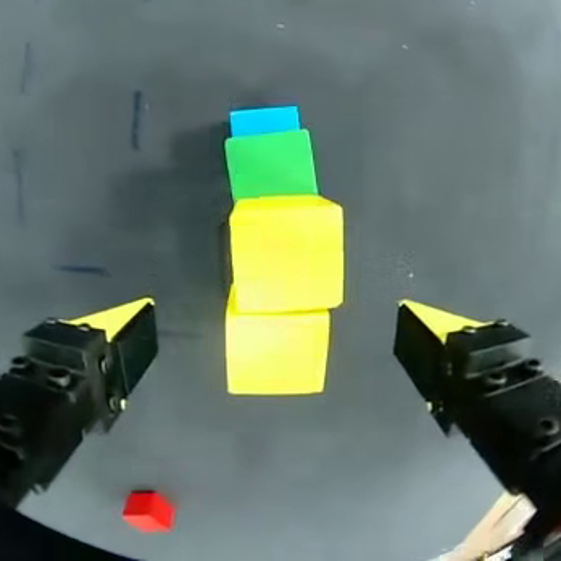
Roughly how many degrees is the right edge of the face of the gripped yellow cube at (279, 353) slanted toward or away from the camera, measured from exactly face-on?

Away by 5 degrees.

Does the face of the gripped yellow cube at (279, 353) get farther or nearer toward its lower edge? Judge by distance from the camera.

Farther.

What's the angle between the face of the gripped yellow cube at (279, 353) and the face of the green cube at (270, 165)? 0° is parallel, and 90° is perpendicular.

0 degrees.

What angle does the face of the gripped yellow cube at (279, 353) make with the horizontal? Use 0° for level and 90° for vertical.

1 degree.

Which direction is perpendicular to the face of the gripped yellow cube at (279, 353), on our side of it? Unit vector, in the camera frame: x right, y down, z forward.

[0.07, 0.33, -0.94]

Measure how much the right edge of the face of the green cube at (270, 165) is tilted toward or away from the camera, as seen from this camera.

Away by 2 degrees.

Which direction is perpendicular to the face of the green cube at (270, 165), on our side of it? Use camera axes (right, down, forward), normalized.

[0.07, 0.33, -0.94]

